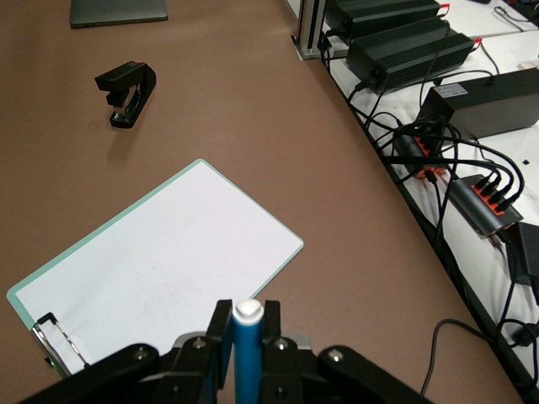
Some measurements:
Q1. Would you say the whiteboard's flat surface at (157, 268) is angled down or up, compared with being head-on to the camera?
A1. up

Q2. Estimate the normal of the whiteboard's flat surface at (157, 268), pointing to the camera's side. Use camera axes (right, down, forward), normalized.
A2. (0.05, -0.57, -0.82)

